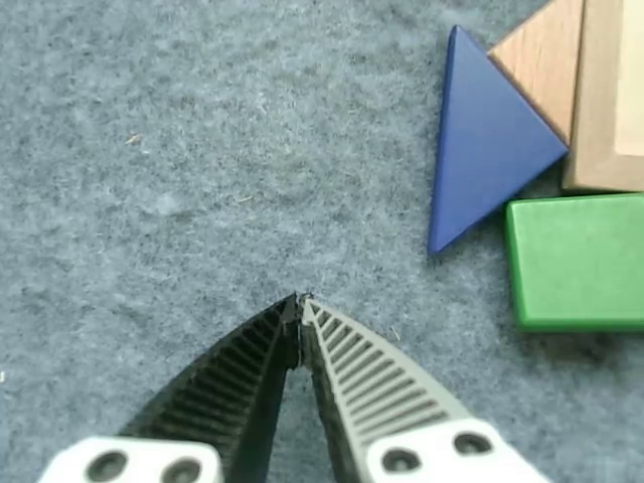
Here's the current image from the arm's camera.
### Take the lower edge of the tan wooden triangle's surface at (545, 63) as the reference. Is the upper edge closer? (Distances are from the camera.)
no

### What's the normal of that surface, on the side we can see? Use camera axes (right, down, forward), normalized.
[-0.10, -0.07, -0.99]

